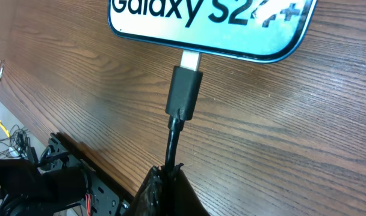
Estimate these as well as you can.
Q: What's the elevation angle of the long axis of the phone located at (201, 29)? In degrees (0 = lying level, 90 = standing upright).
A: 3°
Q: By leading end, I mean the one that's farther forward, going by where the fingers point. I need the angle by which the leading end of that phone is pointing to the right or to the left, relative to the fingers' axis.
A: 59° to the left
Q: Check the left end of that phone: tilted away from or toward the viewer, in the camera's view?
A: Away from the viewer
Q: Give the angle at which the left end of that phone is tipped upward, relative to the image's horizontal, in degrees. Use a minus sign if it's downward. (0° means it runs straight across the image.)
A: 6
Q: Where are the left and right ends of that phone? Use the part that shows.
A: (108, 20) and (304, 40)
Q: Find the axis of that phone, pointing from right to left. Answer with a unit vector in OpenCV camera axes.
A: [-0.87, -0.28, 0.40]
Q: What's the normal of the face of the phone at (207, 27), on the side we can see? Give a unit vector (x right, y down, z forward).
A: [-0.46, 0.17, -0.87]
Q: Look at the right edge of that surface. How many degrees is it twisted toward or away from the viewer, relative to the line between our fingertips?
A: 30° toward the viewer
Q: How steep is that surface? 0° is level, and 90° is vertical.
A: 13°
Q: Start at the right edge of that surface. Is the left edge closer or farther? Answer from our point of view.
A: Farther
